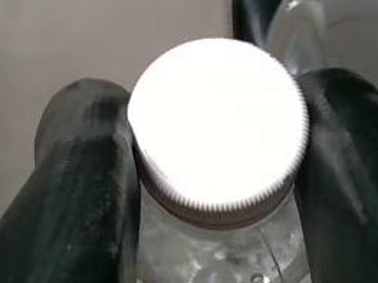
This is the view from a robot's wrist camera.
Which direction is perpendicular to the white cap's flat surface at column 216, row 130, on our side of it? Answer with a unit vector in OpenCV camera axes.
(-0.05, -0.40, -0.91)
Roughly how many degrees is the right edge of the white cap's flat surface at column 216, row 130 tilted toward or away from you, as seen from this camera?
toward by 1 degree
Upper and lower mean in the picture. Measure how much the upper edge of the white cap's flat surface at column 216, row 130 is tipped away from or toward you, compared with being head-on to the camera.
away by 25 degrees
